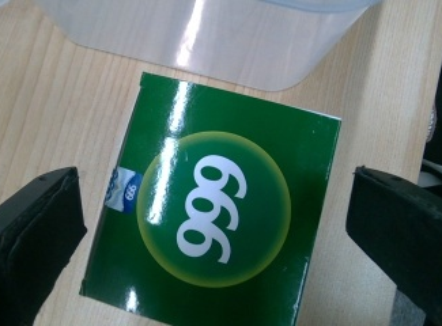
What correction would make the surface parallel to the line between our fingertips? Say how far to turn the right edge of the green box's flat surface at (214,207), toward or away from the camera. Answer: turn it away from the camera by 3°
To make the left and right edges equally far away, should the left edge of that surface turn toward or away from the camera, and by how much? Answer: turn it away from the camera by 3°
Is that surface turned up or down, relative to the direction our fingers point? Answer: up
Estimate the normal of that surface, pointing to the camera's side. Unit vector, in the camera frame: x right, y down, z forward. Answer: x=0.07, y=-0.12, z=-0.99
